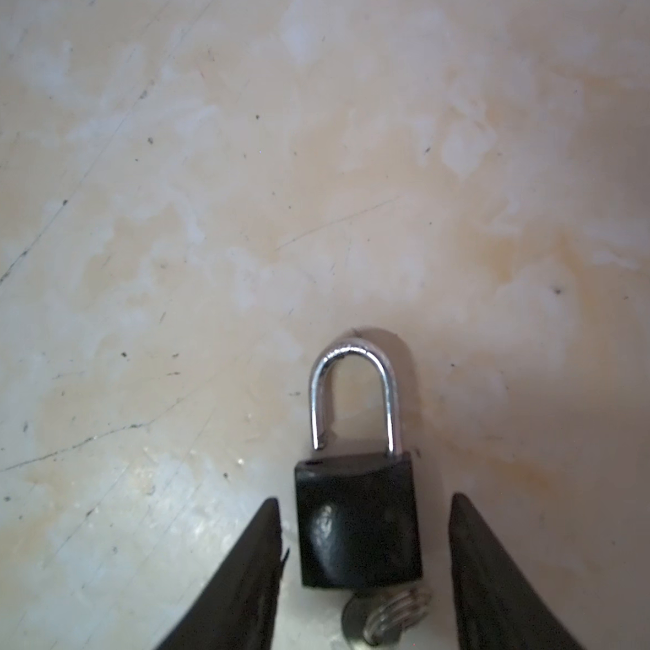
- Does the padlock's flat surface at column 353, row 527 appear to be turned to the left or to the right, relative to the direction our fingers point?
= Left
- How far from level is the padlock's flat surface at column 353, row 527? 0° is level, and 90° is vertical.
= 2 deg
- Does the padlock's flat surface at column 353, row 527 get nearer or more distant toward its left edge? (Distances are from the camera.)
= More distant
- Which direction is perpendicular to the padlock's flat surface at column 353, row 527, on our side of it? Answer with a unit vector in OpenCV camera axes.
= x=-0.21, y=-0.04, z=-0.98
